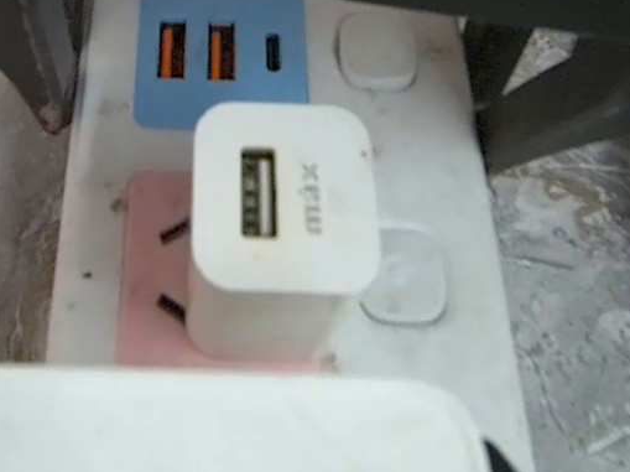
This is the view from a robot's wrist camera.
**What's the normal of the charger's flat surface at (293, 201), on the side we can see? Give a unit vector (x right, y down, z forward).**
[0.15, -0.26, -0.95]

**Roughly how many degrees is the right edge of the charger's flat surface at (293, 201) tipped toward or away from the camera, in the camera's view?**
Away by 8 degrees

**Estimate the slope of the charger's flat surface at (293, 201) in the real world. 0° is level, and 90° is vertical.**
5 degrees

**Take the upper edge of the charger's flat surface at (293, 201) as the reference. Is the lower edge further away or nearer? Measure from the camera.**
Nearer

